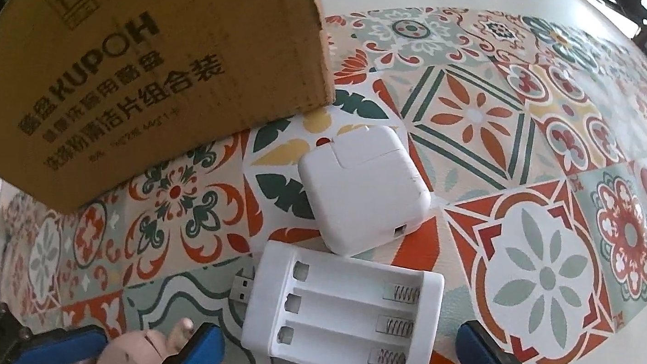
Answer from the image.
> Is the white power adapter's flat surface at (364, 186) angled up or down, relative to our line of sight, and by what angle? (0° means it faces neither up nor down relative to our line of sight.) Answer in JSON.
{"direction": "up", "degrees": 25}
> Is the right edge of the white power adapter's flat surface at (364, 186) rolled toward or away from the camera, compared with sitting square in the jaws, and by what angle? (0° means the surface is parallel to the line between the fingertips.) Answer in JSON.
{"direction": "toward", "degrees": 7}
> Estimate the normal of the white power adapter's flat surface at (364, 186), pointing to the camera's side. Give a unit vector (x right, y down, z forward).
x=-0.16, y=-0.44, z=-0.88
